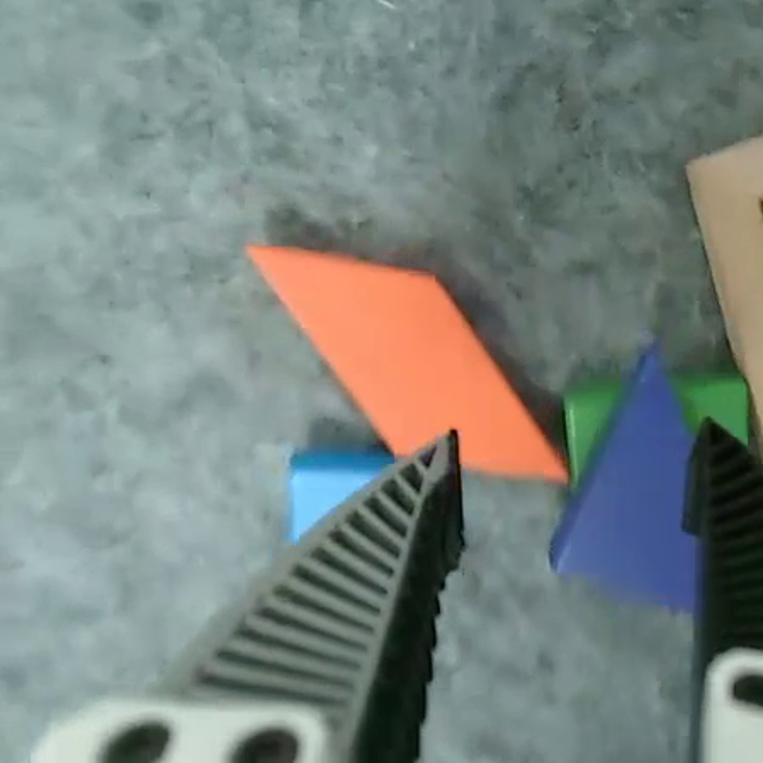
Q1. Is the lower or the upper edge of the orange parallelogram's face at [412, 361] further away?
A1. lower

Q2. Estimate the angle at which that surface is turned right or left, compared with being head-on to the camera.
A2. left by 4°

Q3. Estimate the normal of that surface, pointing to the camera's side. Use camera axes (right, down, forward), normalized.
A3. x=-0.10, y=0.31, z=-0.95

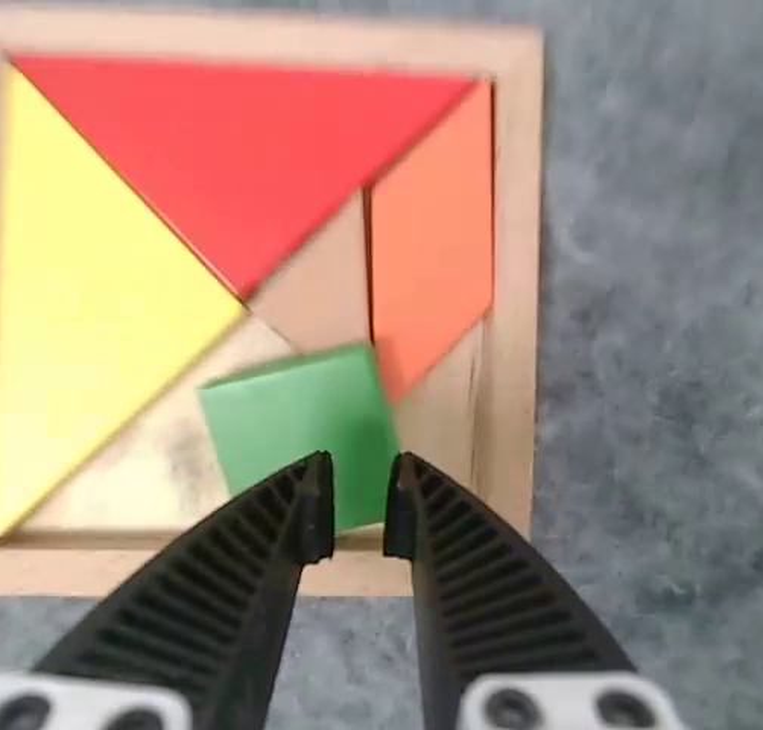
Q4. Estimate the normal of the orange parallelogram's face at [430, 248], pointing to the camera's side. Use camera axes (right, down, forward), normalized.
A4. x=0.01, y=0.01, z=-1.00

